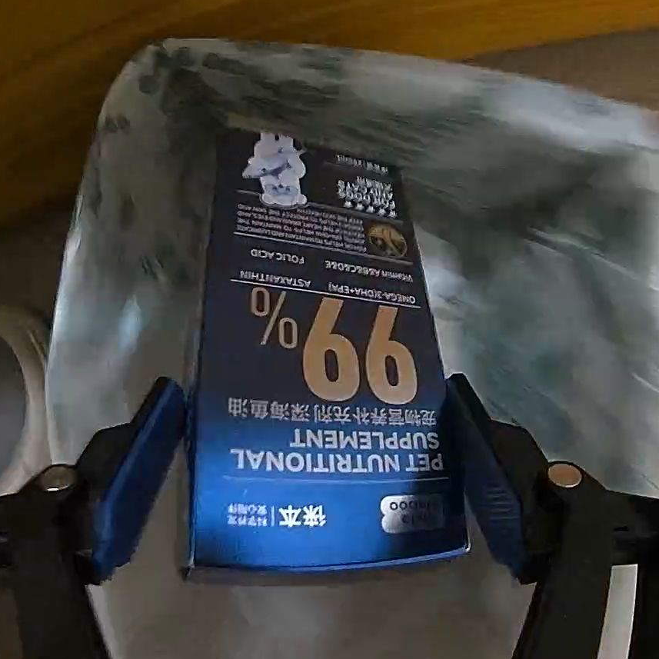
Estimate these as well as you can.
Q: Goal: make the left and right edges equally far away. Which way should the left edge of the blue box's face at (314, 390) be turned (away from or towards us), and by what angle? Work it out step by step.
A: Normal (right, down, forward): (0.31, -0.40, -0.86)
Result: turn it away from us by 17 degrees
